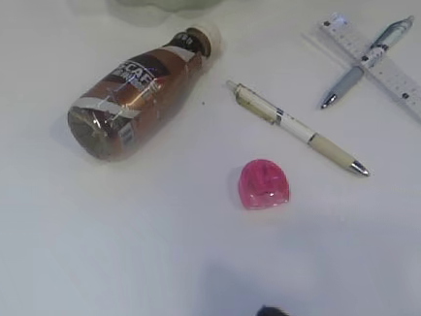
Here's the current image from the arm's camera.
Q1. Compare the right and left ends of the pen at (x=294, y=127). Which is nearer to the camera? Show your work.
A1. Ends: right (x=368, y=175); left (x=226, y=83)
Axis, left to right (right, down, forward): x=0.77, y=0.57, z=-0.29
Result: the right end

